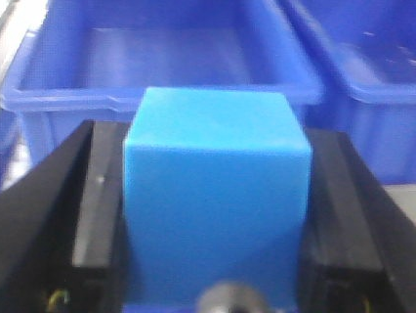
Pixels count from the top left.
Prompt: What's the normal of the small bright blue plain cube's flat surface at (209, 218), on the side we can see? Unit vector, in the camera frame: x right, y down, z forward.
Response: x=0.03, y=0.51, z=-0.86

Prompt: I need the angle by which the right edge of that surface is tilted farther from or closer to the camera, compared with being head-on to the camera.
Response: 3 degrees farther

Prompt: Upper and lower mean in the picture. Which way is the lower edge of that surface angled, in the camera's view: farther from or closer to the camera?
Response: farther

